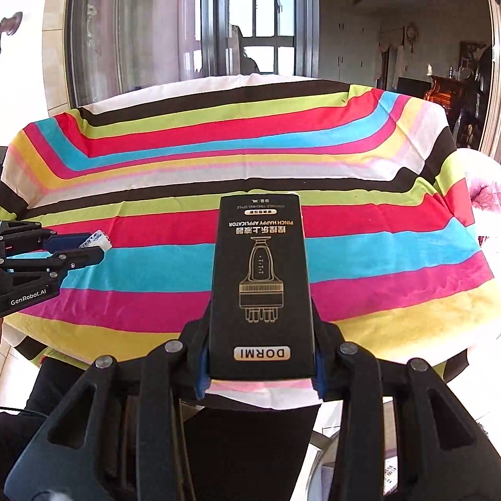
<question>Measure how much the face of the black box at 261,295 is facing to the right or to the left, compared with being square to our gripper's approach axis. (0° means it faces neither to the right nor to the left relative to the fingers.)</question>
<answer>left by 3°</answer>
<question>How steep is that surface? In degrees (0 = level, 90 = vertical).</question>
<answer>22°</answer>
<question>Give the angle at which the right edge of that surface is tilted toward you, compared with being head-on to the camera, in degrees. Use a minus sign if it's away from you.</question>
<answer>2</answer>
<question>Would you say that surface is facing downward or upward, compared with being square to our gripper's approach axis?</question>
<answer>up</answer>
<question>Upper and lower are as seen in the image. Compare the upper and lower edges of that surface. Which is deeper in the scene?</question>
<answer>upper</answer>
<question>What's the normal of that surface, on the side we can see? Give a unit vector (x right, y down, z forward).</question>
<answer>x=-0.08, y=-0.45, z=-0.89</answer>
